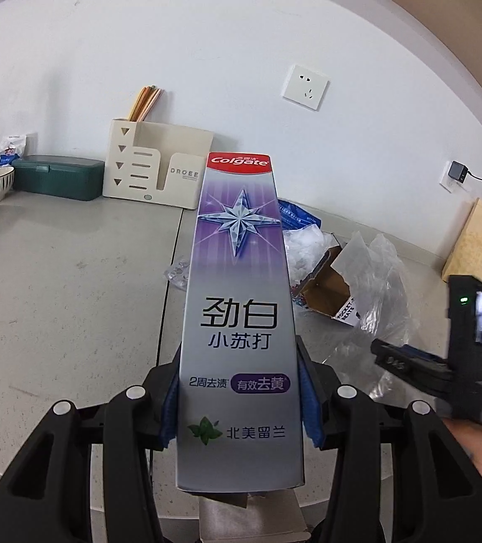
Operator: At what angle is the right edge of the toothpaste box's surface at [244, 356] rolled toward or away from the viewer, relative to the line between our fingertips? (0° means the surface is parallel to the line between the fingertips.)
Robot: 3 deg away from the viewer
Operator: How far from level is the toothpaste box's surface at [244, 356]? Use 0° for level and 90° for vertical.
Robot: 27 deg
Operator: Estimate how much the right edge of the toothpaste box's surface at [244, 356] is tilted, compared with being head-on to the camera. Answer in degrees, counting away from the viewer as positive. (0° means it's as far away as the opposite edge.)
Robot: 5
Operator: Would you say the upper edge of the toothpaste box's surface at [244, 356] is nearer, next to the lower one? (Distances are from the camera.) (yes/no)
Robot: no
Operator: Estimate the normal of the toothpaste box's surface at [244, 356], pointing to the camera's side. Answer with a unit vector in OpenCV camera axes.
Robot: (0.06, -0.54, -0.84)
